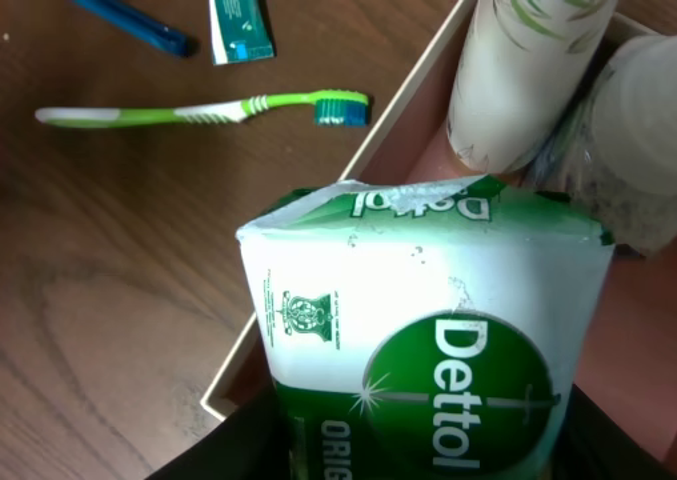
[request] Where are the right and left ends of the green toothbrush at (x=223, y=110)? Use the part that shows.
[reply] (x=368, y=99) and (x=38, y=124)
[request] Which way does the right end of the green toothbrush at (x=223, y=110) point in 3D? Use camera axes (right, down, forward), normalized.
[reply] (0.98, -0.07, -0.18)
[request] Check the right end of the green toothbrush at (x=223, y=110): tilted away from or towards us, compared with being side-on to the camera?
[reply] Towards.
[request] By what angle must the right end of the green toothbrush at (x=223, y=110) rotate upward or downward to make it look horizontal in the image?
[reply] Turn it 4 deg down.
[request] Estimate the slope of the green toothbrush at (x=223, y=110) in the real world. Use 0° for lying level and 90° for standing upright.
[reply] 0 deg.
